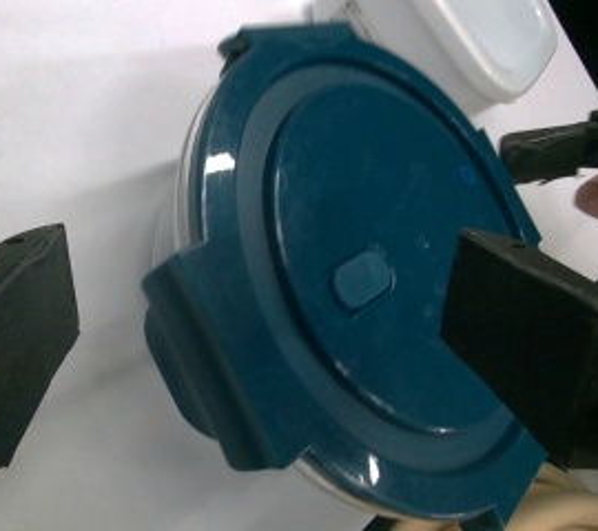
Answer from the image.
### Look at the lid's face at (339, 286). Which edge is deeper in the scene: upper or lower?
Upper.

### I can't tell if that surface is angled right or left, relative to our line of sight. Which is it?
Right.

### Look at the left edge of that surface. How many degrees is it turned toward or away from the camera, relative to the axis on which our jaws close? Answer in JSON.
{"direction": "toward", "degrees": 31}

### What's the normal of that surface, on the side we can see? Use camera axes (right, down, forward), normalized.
[0.62, -0.29, -0.73]

